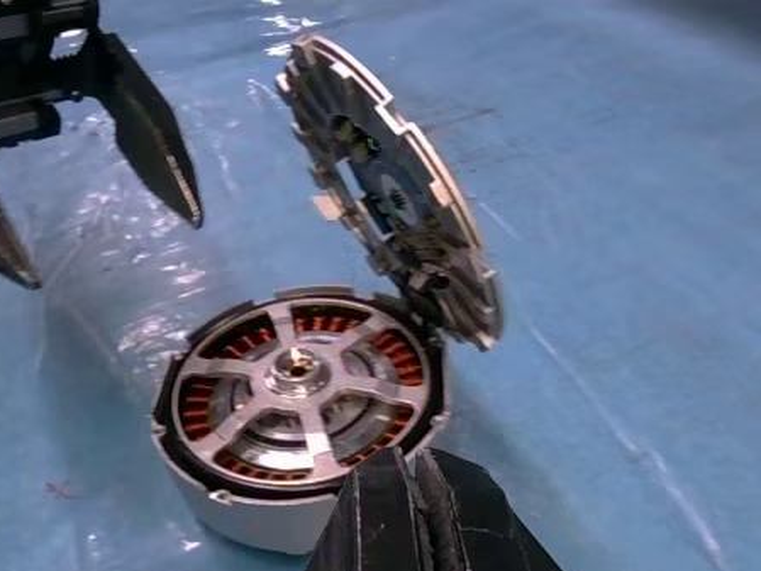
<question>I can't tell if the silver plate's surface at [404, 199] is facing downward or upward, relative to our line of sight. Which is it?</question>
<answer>Down</answer>
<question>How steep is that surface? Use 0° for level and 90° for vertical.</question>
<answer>76 deg</answer>
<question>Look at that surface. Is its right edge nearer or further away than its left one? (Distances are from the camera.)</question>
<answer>Nearer</answer>
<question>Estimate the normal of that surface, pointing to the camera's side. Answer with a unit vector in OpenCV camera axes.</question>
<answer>[-0.77, 0.58, -0.28]</answer>
